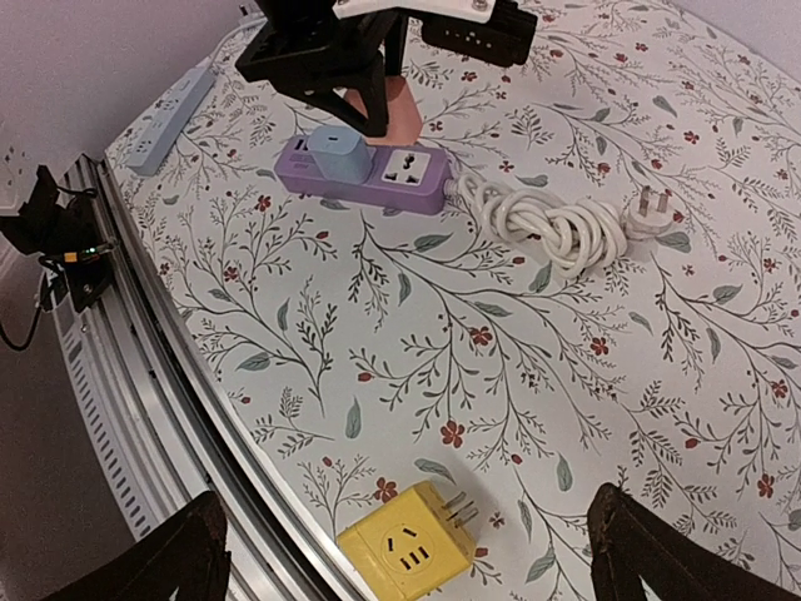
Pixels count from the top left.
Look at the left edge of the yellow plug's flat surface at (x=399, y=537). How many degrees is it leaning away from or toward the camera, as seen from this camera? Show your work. Normal (right, down, forward): (-0.20, -0.36, -0.91)
Result: Away by 12°
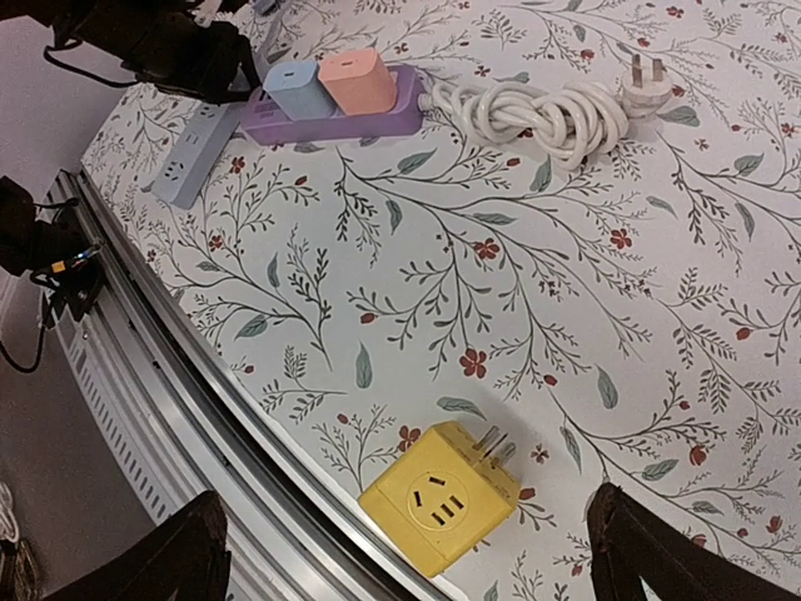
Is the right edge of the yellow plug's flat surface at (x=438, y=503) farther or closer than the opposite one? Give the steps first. Normal (right, down, forward): (-0.30, -0.24, -0.92)
Result: Closer
